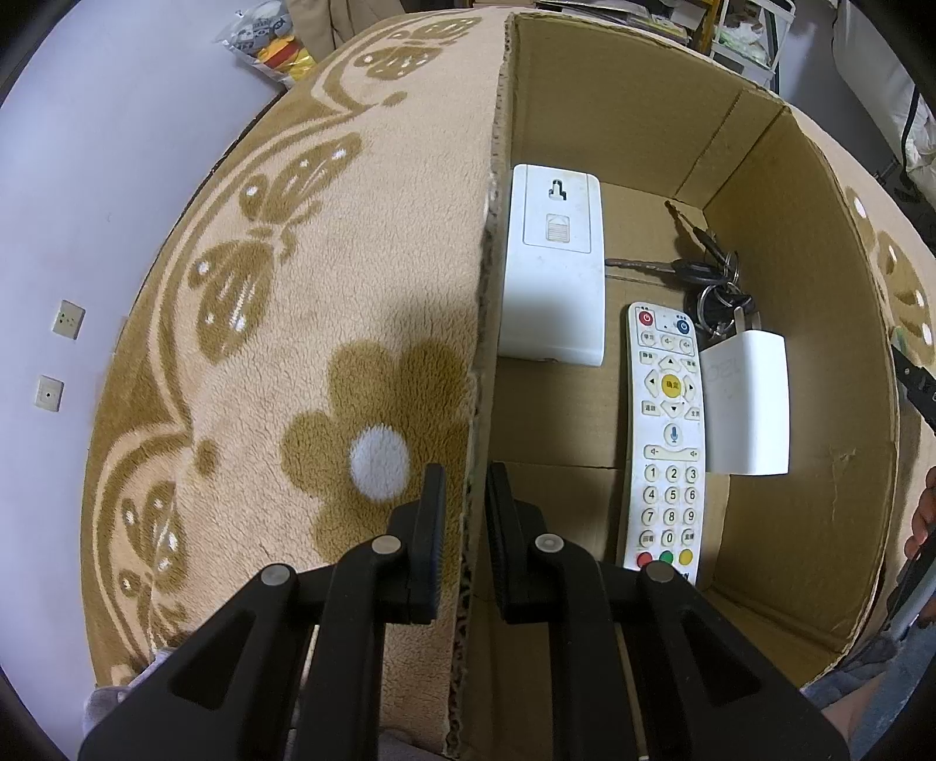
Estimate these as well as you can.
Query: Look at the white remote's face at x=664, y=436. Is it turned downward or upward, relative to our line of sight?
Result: upward
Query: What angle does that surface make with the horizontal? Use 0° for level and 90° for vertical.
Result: 5 deg
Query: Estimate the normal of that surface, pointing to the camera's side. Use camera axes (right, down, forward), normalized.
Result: x=-0.07, y=-0.29, z=-0.95
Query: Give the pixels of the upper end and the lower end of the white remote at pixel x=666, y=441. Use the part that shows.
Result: x=655, y=299 and x=656, y=583
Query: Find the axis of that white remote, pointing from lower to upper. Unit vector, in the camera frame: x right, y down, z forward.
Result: x=0.09, y=-0.96, z=0.28
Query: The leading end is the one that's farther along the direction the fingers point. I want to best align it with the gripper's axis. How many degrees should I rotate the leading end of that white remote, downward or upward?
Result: turn it 59 deg downward
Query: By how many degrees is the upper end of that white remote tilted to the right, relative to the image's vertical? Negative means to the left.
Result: 0
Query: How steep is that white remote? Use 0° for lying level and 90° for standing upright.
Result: 4 deg
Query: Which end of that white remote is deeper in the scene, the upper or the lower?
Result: the upper end
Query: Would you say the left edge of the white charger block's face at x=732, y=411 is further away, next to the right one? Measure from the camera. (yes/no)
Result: yes
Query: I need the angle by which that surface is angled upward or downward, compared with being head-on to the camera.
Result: 5 deg upward
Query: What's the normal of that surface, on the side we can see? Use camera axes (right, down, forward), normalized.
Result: x=-0.98, y=-0.11, z=-0.18
